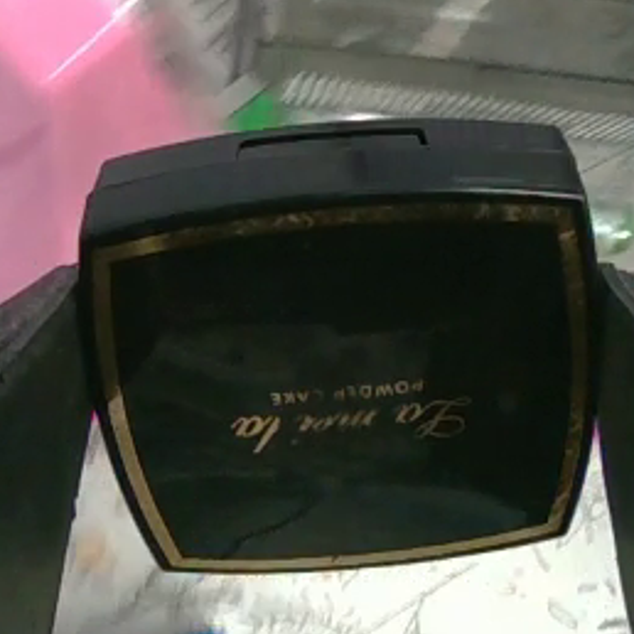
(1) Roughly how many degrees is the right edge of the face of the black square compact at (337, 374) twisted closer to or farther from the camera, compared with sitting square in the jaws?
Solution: Farther from the camera by 3 deg.
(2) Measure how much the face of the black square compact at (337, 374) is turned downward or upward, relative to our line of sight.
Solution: Downward by 38 deg.
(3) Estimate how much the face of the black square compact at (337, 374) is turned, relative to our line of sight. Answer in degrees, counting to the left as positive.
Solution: -2
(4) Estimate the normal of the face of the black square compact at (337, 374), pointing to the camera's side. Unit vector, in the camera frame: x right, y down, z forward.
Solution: (0.01, 0.58, -0.82)
